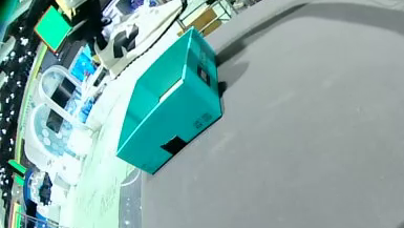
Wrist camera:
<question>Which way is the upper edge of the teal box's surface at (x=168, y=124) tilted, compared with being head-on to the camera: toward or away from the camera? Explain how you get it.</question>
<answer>Normal (right, down, forward): [0.08, 0.63, -0.78]
Result: Toward</answer>
